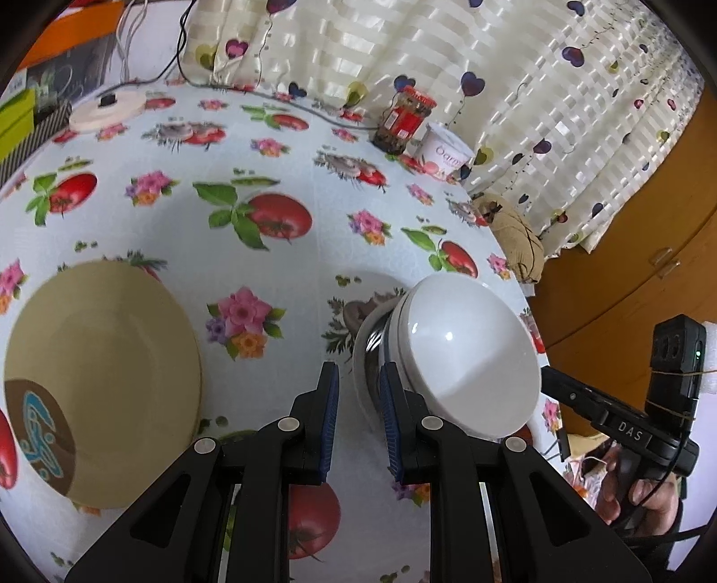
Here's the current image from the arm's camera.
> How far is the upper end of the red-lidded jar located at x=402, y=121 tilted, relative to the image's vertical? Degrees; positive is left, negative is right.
-34
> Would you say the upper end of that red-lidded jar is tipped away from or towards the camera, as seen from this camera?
Towards the camera
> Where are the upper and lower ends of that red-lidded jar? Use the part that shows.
x=422, y=92 and x=383, y=150
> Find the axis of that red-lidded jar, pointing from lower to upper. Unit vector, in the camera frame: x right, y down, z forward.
x=0.43, y=-0.52, z=-0.74
